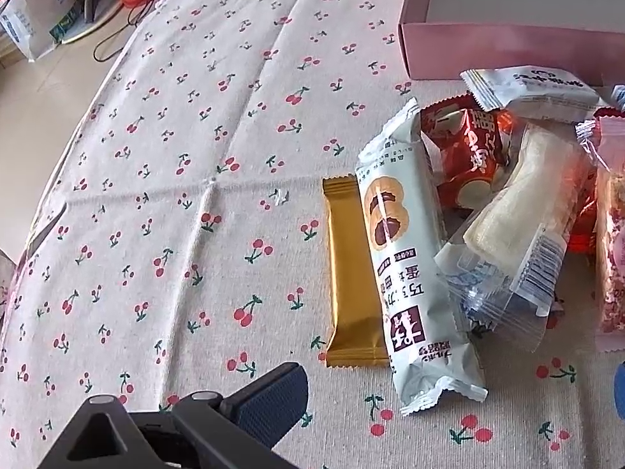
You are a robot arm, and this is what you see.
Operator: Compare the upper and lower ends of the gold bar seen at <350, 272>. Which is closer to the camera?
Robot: the lower end
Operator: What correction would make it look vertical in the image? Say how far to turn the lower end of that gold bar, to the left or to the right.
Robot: turn it to the left by 7°
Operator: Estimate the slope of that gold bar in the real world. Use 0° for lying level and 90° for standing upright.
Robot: 0°
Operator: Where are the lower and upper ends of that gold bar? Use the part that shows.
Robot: <363, 369> and <340, 175>
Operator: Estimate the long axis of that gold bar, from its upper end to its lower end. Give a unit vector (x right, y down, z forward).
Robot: x=0.05, y=0.83, z=-0.55
